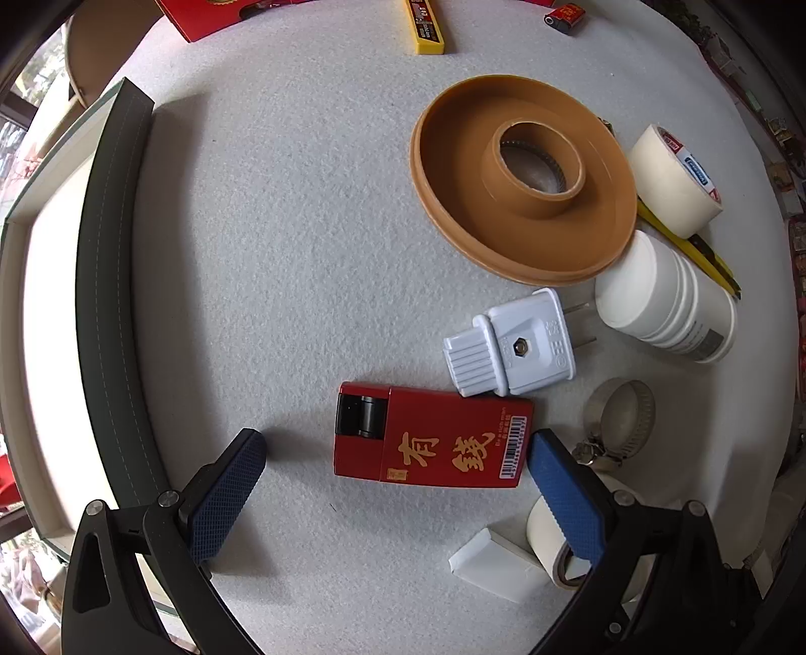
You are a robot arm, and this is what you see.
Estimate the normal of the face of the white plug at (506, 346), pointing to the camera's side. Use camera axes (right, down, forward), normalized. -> [-0.10, -0.01, -0.99]
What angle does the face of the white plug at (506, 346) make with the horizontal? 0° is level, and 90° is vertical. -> 7 degrees
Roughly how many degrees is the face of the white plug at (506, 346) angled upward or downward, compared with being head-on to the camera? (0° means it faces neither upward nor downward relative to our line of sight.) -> 3 degrees down
